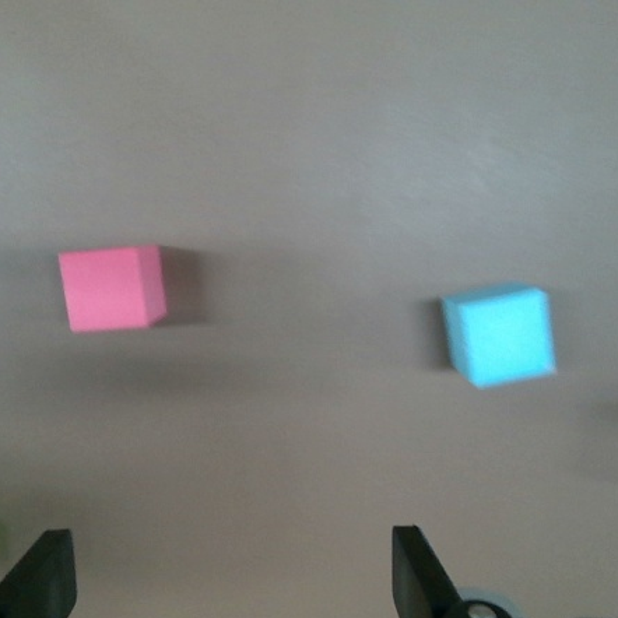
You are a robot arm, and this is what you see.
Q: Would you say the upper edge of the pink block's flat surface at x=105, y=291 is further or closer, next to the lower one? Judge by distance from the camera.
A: Closer
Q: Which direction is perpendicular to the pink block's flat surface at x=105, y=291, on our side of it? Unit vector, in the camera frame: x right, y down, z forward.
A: [0.01, 0.16, -0.99]
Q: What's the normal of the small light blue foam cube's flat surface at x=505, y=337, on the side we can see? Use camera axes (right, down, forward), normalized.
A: [-0.04, 0.15, -0.99]
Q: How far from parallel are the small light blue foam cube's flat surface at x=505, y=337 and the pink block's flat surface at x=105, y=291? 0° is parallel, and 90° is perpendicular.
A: 3 deg
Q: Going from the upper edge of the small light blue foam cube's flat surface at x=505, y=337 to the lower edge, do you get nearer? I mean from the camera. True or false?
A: False
